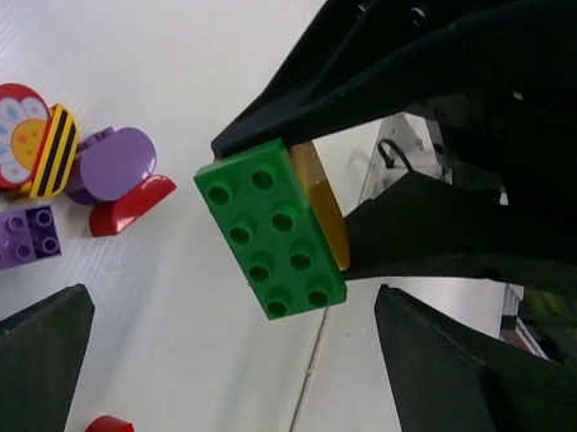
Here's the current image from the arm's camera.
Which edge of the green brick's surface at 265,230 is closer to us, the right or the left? the right edge
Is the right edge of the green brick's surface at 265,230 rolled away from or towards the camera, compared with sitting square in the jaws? towards the camera
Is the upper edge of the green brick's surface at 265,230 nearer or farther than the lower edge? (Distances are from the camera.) nearer
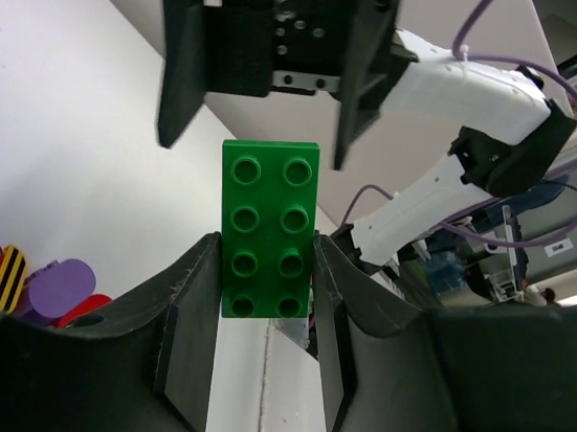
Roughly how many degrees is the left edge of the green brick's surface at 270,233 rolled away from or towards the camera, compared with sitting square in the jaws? 4 deg towards the camera
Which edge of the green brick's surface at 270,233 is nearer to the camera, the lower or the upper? the upper edge
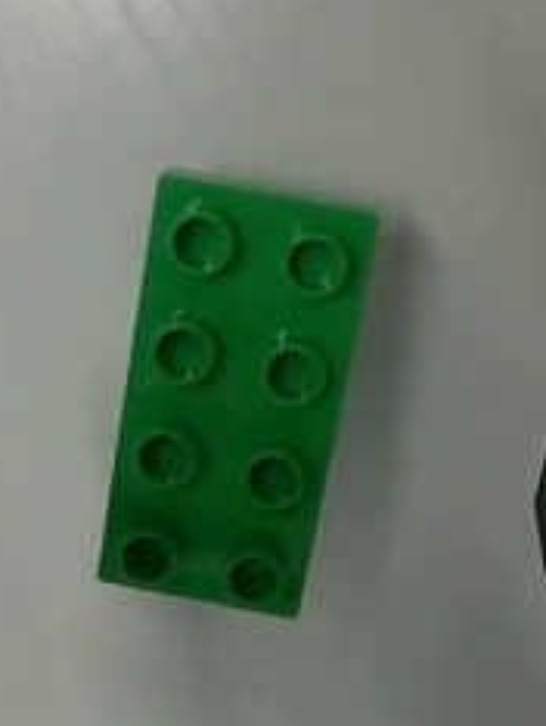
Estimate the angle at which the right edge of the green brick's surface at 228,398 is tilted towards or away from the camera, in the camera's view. 6 deg towards the camera
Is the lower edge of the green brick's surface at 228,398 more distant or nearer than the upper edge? more distant
